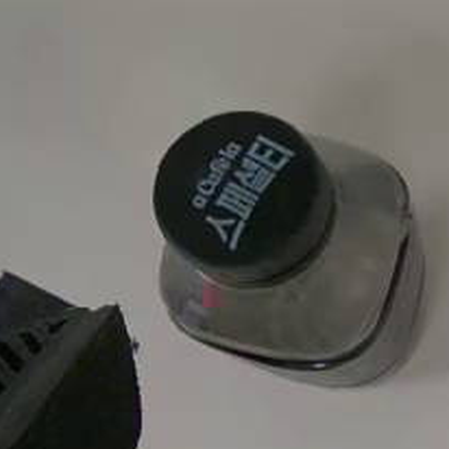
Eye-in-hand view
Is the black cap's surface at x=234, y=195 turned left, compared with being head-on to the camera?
yes
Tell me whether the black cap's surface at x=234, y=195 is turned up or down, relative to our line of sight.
up
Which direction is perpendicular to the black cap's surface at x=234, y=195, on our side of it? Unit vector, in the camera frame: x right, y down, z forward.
[-0.30, -0.27, -0.92]
